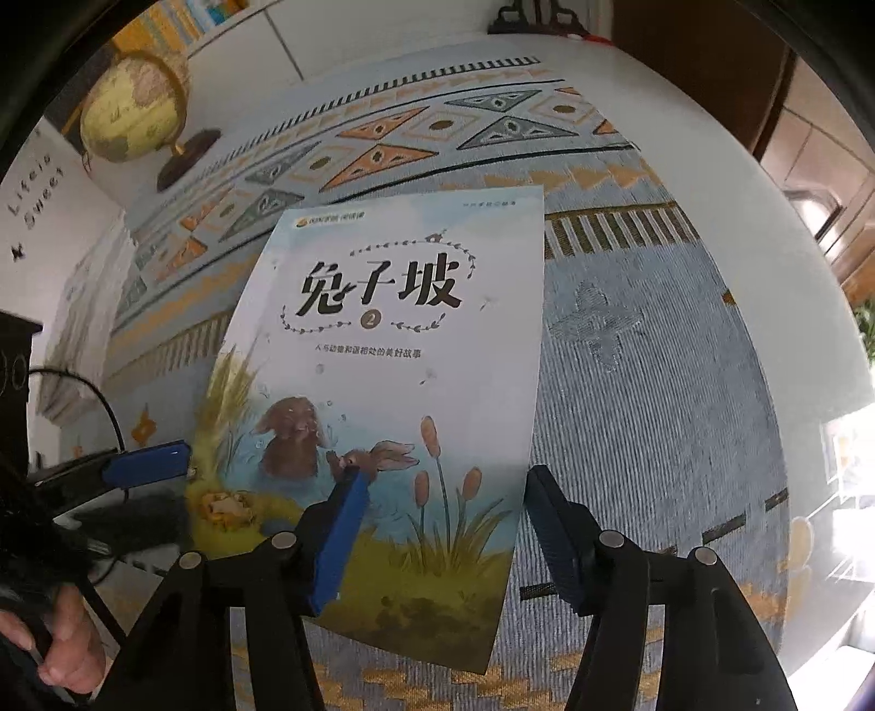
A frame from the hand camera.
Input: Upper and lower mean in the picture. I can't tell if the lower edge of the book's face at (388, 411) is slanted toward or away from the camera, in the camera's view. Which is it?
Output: toward
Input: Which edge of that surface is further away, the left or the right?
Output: left
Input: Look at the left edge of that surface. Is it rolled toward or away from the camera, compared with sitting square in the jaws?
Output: away
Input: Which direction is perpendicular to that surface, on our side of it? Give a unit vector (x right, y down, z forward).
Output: [-0.22, -0.37, -0.90]
